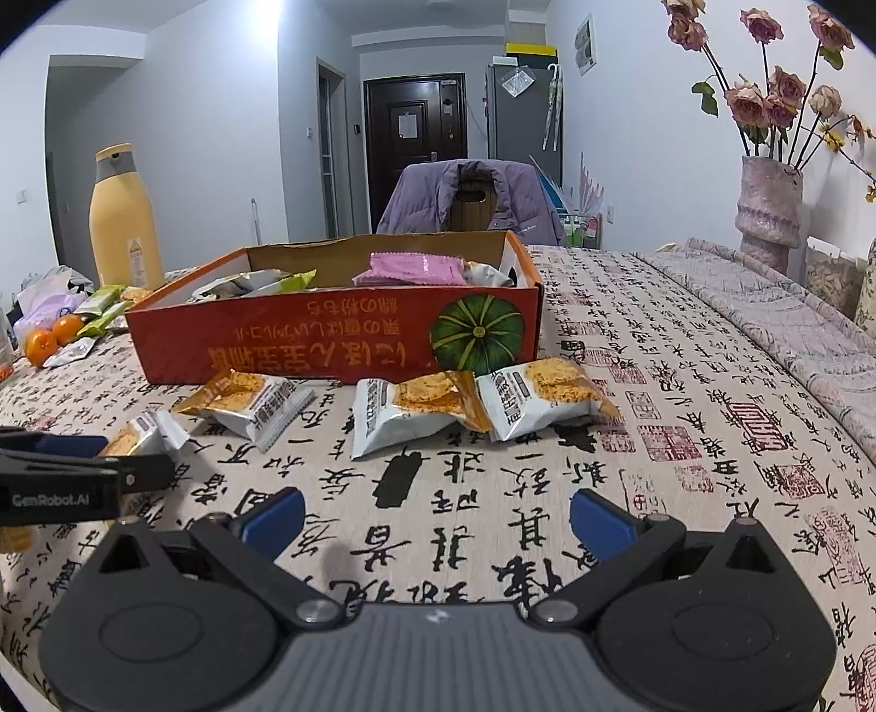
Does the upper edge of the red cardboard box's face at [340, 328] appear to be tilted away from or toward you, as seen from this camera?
toward
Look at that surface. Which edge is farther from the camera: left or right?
left
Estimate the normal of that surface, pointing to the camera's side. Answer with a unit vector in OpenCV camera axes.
[-0.07, 0.49, -0.87]
